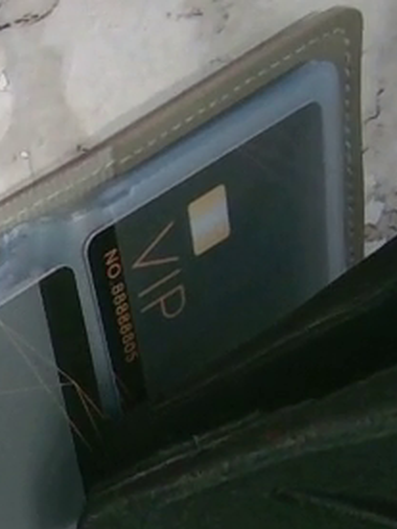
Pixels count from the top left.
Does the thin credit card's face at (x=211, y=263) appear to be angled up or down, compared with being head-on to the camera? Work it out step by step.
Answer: Normal (right, down, forward): (0.74, 0.16, -0.65)
Result: Down
